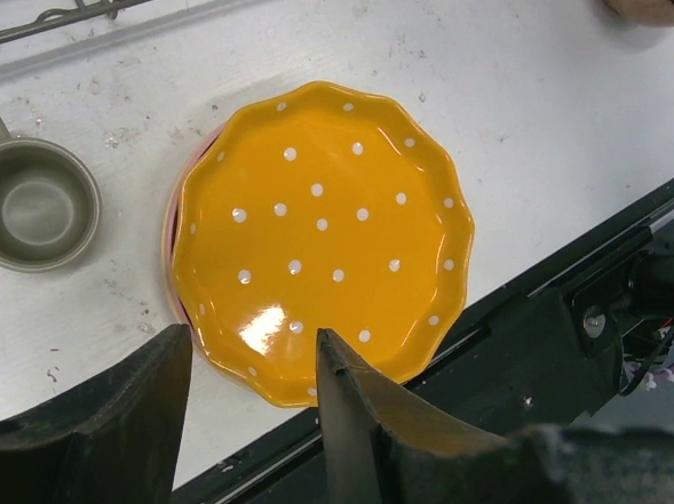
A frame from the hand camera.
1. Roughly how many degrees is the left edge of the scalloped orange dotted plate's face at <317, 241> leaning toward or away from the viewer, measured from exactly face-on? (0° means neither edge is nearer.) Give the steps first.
Normal (right, down, forward): x=0.42, y=0.02, z=-0.91
Result: Toward the viewer by 23 degrees
